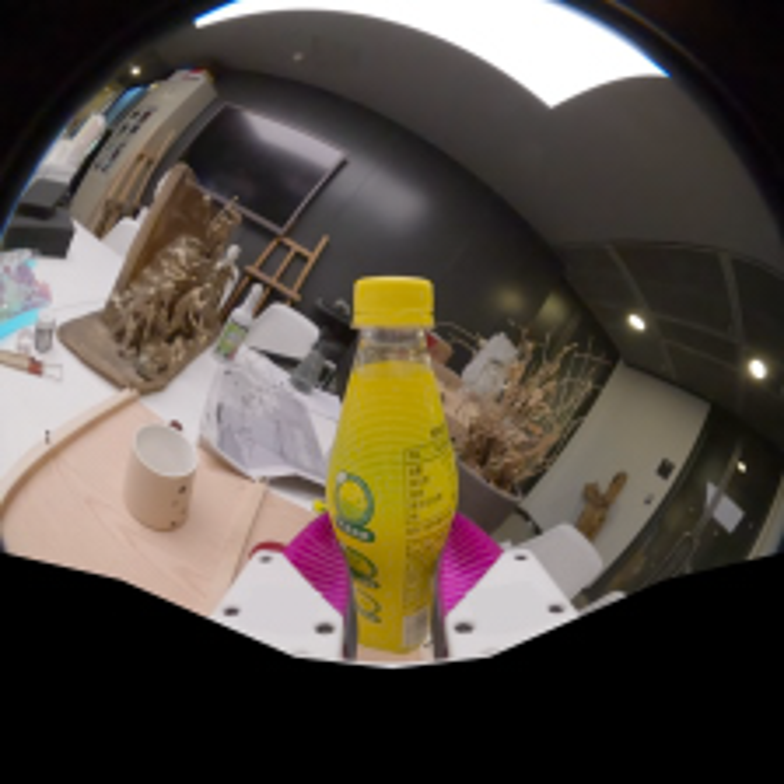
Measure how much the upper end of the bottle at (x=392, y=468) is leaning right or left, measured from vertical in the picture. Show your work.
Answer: Ends: upper (x=392, y=277); lower (x=392, y=652)
Result: 0°
